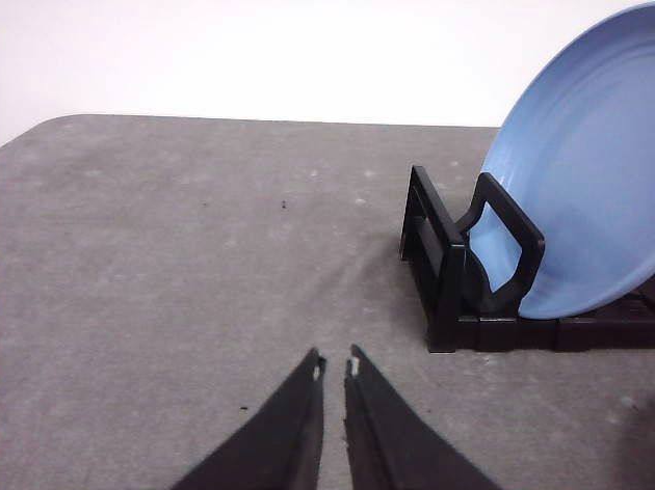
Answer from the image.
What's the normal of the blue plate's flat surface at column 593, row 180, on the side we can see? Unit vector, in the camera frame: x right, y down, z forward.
x=-0.93, y=-0.28, z=-0.23
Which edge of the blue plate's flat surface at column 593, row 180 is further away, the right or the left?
the left edge
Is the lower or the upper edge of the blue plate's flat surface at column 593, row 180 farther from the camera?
the upper edge
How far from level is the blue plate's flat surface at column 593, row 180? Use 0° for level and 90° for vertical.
71°
